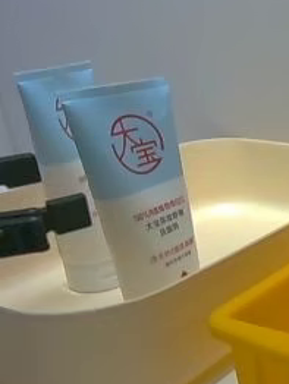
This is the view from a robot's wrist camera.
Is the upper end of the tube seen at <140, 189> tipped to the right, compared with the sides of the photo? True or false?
false
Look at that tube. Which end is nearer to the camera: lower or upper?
the upper end
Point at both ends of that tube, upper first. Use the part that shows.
<116, 81> and <163, 292>
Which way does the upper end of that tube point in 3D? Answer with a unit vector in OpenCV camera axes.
x=-0.17, y=-0.93, z=-0.33
